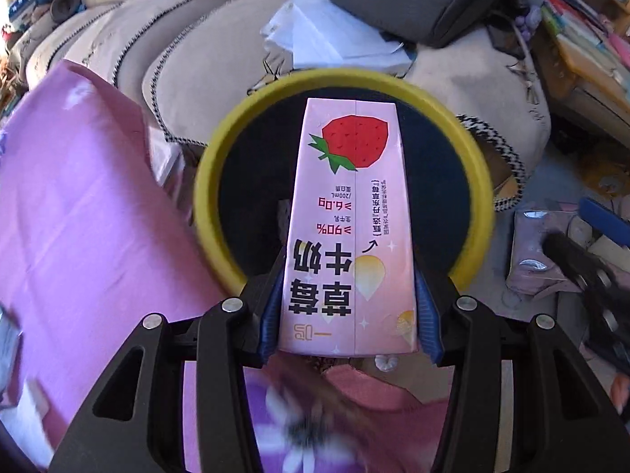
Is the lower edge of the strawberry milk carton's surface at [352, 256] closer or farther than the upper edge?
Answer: closer
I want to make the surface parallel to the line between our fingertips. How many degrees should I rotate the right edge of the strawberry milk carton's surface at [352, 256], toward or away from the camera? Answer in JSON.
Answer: {"turn": "toward", "degrees": 2}
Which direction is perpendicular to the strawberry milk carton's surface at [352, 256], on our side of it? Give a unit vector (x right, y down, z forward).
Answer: [-0.05, -0.36, -0.93]
